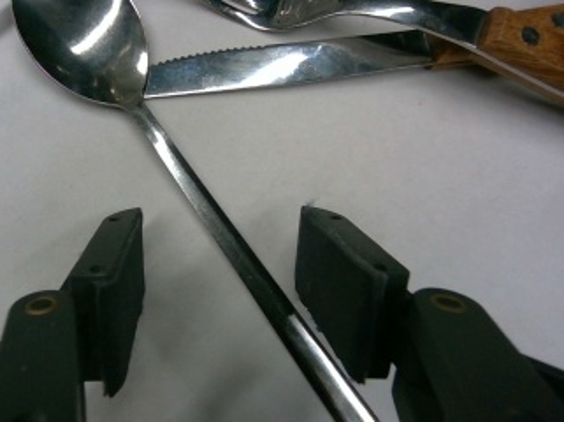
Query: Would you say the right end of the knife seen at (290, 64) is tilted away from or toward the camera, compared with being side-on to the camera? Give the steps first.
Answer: Ends: right (472, 43); left (142, 81)
Axis, left to right (right, down, forward): x=0.97, y=-0.11, z=0.21
Result: away from the camera
